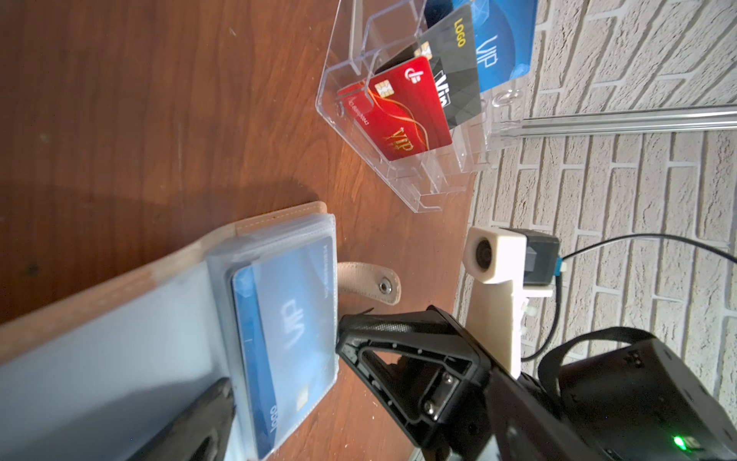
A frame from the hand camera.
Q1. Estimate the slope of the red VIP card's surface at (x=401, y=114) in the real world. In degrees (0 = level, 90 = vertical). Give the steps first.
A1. Normal (right, down, forward): x=-0.01, y=0.96, z=-0.28
Up: x=0.87, y=0.12, z=-0.48
Result: 76 deg

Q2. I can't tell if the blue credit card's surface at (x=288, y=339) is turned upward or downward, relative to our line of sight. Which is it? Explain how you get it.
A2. Normal (right, down, forward): x=0.86, y=0.09, z=-0.50
Result: down

